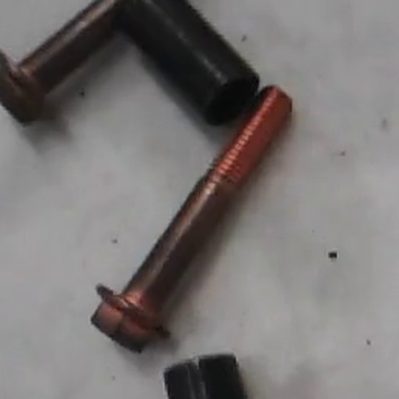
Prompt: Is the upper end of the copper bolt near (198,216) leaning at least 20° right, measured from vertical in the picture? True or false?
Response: true

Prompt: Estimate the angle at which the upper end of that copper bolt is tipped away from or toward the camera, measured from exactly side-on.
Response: away by 5°

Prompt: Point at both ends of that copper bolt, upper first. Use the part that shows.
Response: (284,92) and (112,339)

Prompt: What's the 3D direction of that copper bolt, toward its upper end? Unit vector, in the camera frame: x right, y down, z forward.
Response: (0.57, -0.81, 0.11)

